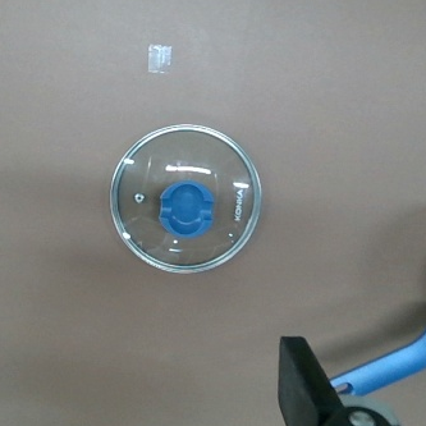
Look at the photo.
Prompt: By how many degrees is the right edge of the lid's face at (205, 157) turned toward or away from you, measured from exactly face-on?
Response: 5 deg away

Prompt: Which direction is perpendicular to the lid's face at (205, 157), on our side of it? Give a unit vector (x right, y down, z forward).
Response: [0.10, 0.23, -0.97]

